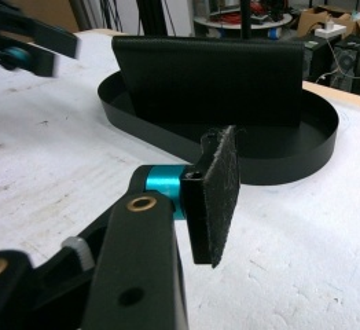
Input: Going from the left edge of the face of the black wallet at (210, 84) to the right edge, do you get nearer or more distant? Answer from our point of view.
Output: nearer
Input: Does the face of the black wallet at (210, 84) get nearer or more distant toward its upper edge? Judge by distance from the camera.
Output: nearer
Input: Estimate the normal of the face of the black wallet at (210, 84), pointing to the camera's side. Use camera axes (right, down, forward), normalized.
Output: [-0.27, 0.68, -0.68]
